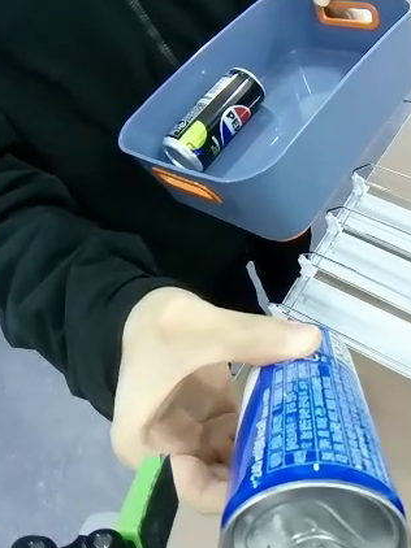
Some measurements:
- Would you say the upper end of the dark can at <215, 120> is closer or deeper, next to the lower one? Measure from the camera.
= Deeper
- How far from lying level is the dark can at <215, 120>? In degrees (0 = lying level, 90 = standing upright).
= 2°
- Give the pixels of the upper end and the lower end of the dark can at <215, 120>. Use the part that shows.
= <257, 78> and <175, 164>
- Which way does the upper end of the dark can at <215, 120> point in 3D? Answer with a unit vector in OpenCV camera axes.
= x=0.60, y=-0.79, z=0.15
